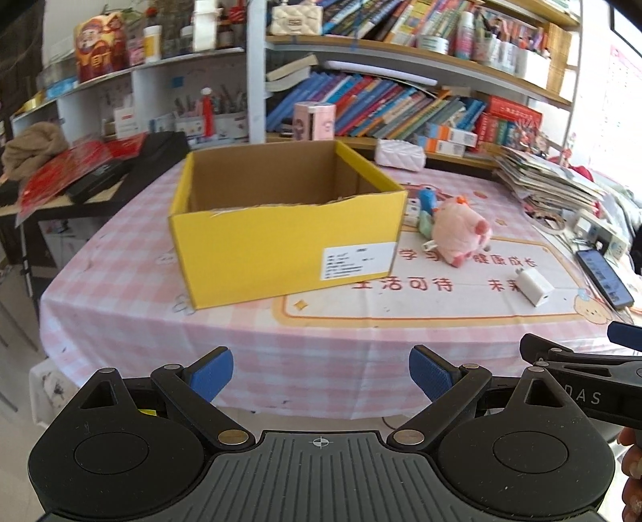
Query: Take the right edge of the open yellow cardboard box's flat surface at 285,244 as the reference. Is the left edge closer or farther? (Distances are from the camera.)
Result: closer
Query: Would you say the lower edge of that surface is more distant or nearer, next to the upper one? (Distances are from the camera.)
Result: more distant
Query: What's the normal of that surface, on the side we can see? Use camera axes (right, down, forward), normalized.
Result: x=0.30, y=0.59, z=-0.75
